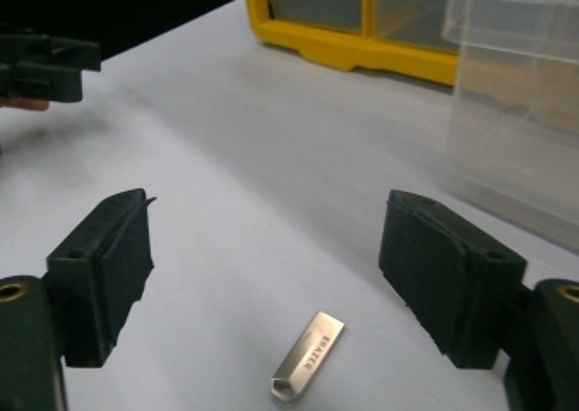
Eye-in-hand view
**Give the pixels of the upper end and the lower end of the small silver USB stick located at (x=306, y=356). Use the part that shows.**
(x=334, y=316) and (x=277, y=398)

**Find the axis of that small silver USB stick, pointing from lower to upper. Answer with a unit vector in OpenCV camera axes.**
[0.57, -0.62, 0.54]

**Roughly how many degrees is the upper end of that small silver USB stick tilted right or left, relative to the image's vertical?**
35 degrees right.

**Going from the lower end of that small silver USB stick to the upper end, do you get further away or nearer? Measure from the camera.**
Further away.

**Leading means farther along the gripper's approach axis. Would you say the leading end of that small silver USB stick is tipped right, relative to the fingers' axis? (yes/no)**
Yes.

